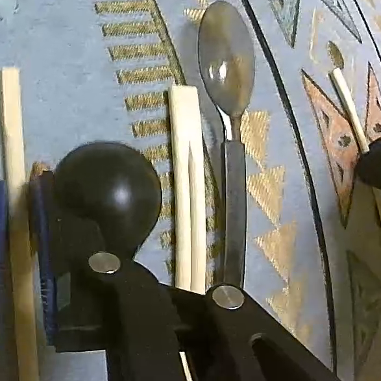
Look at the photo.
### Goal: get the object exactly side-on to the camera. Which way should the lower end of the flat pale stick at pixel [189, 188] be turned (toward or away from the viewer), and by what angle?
turn it 7 deg away from the viewer

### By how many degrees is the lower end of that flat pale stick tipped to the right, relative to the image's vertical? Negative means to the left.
2

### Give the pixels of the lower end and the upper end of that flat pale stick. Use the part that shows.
[189, 293] and [181, 83]

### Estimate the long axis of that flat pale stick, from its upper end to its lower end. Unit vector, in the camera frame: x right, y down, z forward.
x=0.06, y=0.99, z=-0.10

